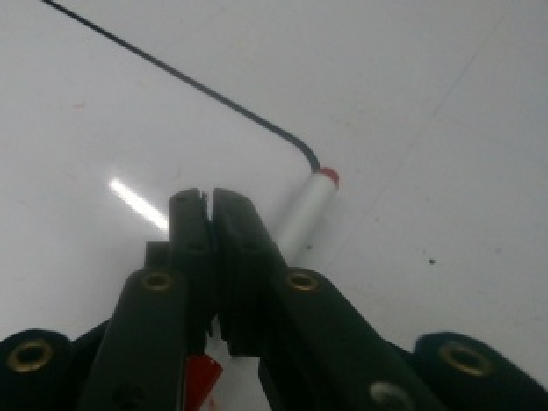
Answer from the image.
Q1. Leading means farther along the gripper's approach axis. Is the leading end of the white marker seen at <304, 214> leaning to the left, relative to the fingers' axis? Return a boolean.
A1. false

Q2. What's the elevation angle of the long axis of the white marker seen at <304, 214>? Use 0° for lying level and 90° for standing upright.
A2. 1 deg

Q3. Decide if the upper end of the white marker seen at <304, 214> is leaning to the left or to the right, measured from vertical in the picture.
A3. right

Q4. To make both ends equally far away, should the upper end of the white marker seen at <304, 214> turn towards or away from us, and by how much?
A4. turn it towards us by 39 deg

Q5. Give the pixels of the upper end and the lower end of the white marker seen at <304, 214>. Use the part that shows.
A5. <331, 169> and <277, 257>

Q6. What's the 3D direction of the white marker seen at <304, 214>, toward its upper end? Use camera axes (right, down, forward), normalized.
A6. [0.44, -0.67, 0.60]

